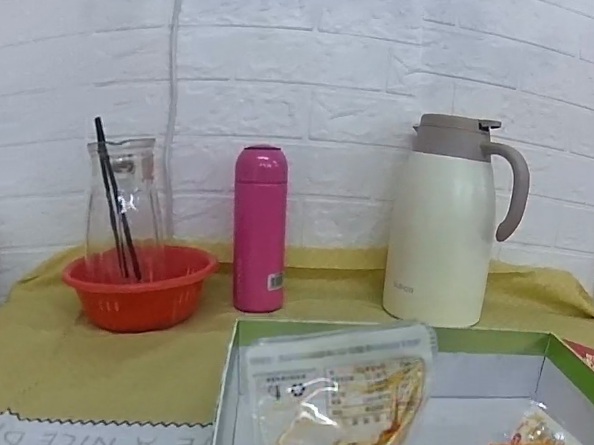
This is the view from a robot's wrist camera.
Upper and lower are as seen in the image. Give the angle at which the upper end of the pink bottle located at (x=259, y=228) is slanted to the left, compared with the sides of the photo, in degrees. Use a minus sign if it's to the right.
-2
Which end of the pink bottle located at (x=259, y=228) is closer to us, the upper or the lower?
The upper end.
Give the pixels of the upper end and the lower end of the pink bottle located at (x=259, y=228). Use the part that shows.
(x=263, y=145) and (x=256, y=312)
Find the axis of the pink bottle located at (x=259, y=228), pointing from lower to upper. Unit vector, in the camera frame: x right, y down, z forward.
[0.06, -0.99, -0.14]
